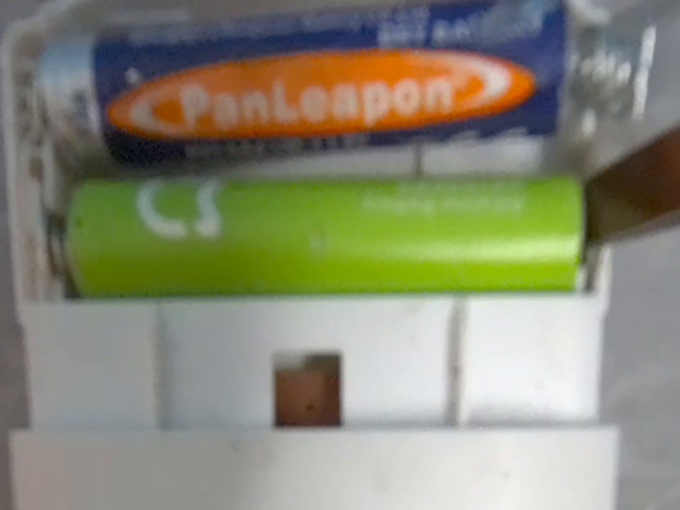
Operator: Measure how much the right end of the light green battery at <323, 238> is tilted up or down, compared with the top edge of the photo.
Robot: 2° up
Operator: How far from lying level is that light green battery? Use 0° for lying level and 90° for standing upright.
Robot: 12°
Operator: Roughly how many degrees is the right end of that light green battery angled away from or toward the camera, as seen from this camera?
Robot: 3° toward
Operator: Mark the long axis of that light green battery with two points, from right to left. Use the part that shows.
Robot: <584, 228> and <63, 248>
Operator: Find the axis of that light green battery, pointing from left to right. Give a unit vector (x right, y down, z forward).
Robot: x=1.00, y=-0.03, z=-0.03
